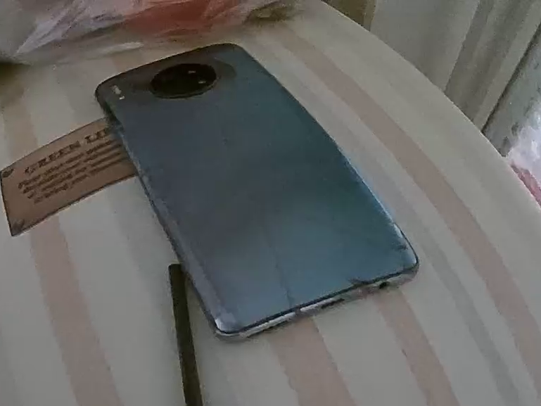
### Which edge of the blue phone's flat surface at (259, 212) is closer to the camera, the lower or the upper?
the lower edge

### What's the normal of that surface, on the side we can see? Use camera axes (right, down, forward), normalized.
x=0.03, y=-0.62, z=-0.78

